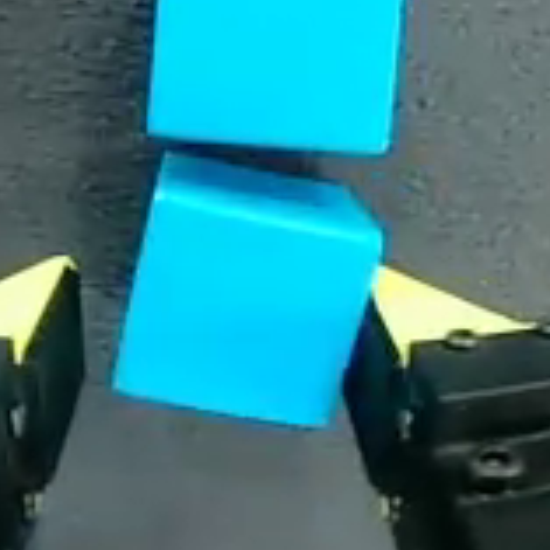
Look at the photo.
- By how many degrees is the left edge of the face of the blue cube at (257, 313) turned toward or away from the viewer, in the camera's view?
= 3° toward.
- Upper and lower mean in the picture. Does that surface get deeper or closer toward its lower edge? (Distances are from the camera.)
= Deeper.
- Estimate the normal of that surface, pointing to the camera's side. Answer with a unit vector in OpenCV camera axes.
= (0.07, 0.36, -0.93)
